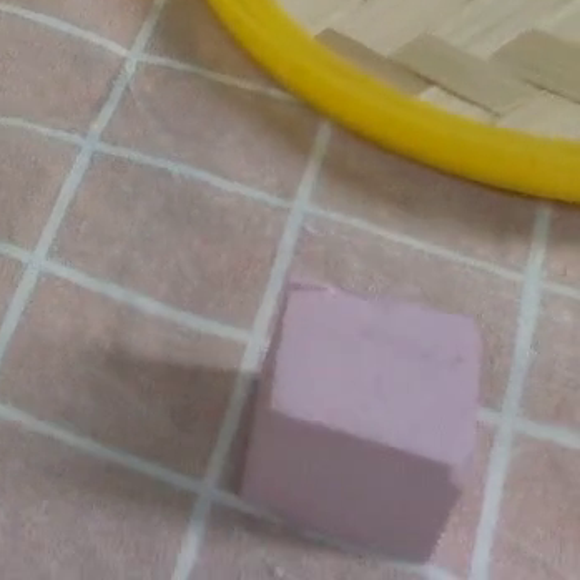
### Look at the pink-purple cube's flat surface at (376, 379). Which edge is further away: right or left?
The right edge.

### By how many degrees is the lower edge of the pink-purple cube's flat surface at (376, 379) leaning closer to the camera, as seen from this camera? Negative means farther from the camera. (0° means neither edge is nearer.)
38

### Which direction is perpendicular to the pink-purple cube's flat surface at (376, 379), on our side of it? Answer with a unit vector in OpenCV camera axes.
x=0.20, y=-0.64, z=-0.74

